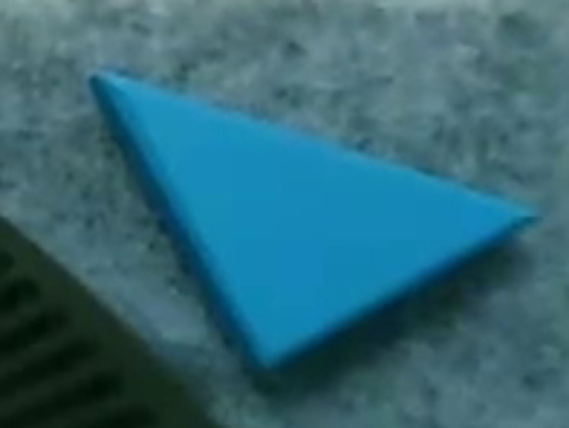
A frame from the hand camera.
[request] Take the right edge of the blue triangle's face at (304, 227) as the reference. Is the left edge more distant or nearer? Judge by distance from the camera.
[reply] nearer
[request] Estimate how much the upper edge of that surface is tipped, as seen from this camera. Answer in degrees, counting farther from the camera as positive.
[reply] 4
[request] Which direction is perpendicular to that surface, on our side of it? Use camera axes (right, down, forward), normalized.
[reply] [0.28, -0.07, -0.96]
